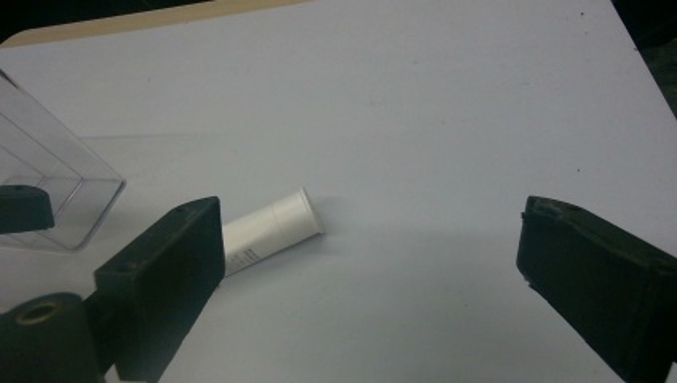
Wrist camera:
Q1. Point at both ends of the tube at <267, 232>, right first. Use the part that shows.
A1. <315, 209> and <216, 256>

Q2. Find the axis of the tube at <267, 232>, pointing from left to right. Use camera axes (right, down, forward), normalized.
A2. [0.90, -0.43, -0.02]

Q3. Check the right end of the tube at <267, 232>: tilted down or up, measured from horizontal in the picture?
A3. Up.

